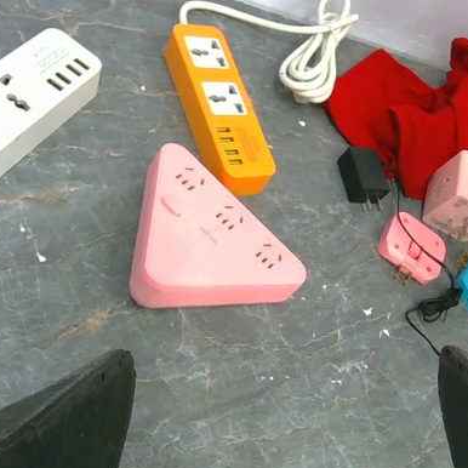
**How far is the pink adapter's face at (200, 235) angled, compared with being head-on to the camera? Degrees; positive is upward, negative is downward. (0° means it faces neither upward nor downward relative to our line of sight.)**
38

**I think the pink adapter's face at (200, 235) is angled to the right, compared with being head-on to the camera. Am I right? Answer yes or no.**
Yes.

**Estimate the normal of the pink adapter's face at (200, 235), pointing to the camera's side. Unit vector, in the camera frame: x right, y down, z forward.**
x=0.46, y=-0.56, z=-0.69

